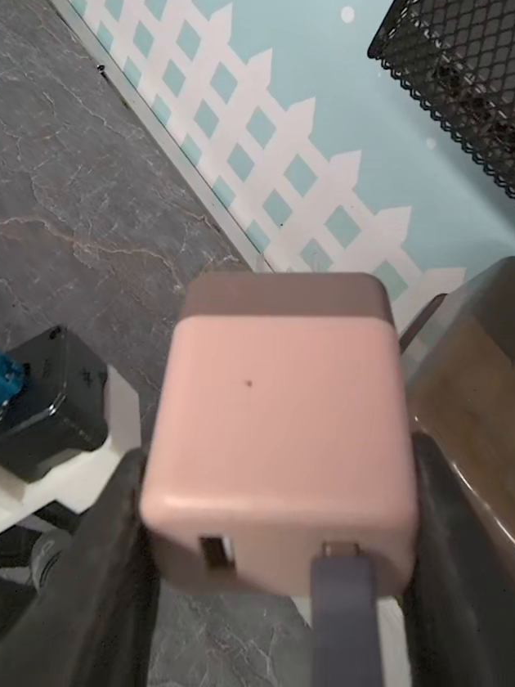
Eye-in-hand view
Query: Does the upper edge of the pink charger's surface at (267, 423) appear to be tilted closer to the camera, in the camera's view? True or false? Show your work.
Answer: Normal (right, down, forward): (-0.08, -0.58, -0.81)
Result: false
